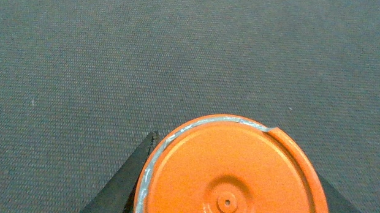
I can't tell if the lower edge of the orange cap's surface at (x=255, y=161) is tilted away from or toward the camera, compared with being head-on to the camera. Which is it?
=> Toward
